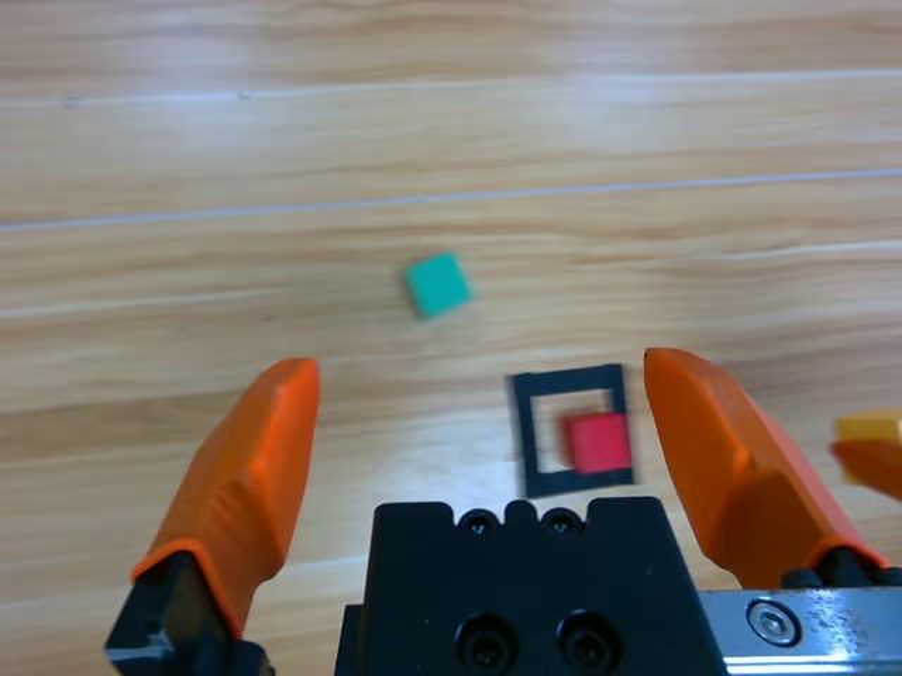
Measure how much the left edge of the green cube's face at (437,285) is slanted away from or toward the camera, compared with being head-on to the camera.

Toward by 2°.

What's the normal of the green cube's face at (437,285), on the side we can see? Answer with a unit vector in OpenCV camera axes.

x=0.06, y=-0.06, z=-1.00

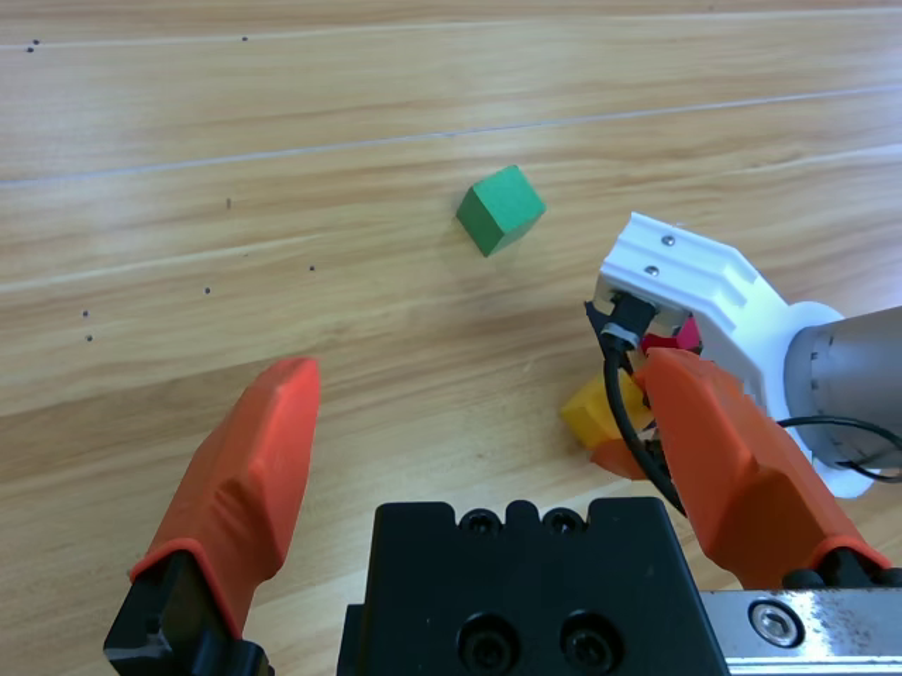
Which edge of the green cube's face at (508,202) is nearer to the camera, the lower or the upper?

Lower.

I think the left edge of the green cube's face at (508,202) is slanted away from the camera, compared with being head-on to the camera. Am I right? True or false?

False.

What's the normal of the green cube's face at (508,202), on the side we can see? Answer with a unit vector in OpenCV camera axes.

x=0.23, y=-0.26, z=-0.94

